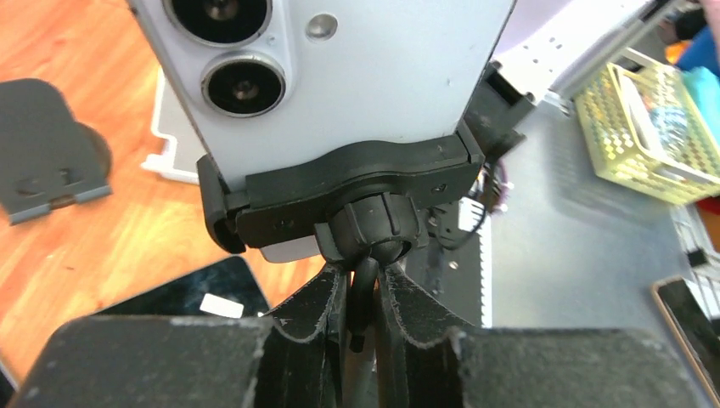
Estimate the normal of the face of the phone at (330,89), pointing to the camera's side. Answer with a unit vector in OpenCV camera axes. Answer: x=0.29, y=0.83, z=-0.47
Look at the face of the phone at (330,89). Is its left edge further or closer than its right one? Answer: Closer
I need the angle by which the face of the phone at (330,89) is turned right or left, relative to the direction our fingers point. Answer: 18° right
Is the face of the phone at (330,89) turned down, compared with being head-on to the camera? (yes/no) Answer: Yes
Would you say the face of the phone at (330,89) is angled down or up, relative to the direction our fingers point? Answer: Down
